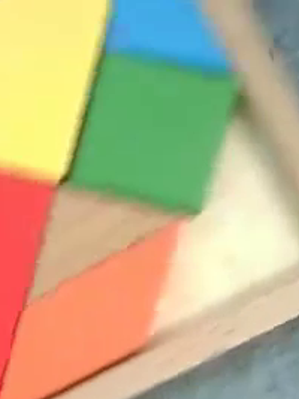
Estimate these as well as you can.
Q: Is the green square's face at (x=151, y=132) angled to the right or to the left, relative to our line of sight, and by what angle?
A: to the right by 6°
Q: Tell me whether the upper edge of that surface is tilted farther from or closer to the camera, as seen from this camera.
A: farther from the camera
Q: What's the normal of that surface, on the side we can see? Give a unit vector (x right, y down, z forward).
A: [0.10, -0.08, -0.99]
